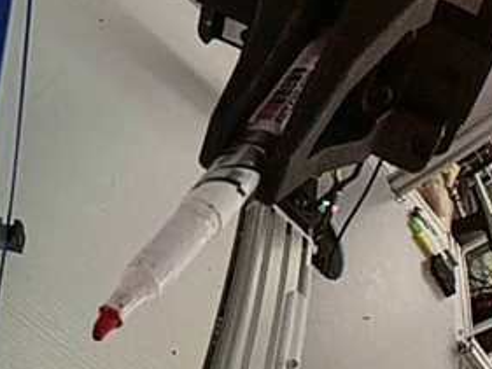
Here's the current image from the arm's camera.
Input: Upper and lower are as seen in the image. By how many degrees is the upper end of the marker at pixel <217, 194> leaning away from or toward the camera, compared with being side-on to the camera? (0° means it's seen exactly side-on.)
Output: 39 degrees away
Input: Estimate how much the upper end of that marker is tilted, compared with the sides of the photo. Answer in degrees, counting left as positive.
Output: -37
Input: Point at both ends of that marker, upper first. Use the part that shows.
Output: <324, 37> and <95, 340>
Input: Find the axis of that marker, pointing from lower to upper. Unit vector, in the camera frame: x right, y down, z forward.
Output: x=0.47, y=-0.64, z=0.61
